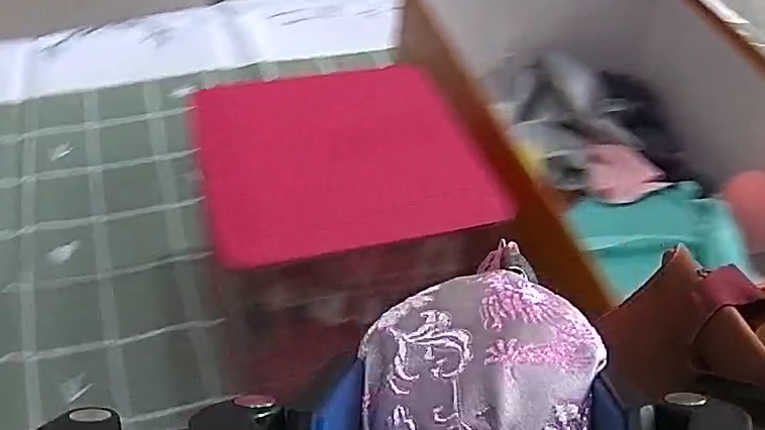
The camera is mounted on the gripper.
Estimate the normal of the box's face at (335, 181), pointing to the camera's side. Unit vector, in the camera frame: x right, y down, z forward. x=0.08, y=-0.71, z=-0.69
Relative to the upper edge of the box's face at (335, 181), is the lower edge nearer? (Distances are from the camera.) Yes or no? yes
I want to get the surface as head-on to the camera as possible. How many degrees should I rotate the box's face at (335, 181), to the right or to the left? turn it 3 degrees to the left
